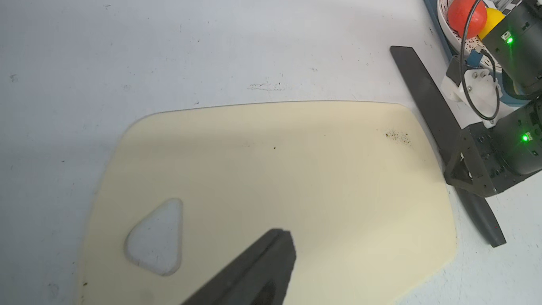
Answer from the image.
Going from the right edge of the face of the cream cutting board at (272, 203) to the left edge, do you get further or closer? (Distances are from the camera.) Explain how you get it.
Normal (right, down, forward): [0.16, -0.36, -0.92]
Result: closer
